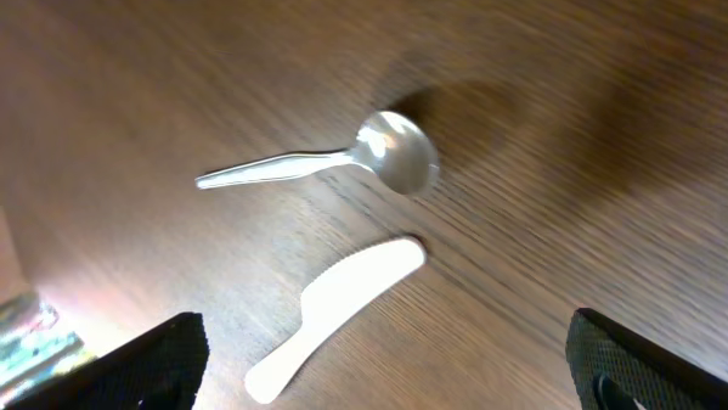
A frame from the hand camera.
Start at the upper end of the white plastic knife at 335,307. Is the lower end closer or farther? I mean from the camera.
farther
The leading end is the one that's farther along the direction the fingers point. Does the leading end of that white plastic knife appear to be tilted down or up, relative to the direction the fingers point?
down
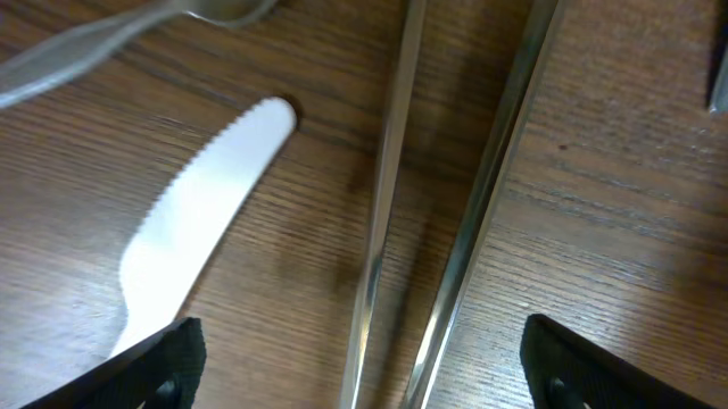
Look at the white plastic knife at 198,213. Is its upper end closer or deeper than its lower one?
closer
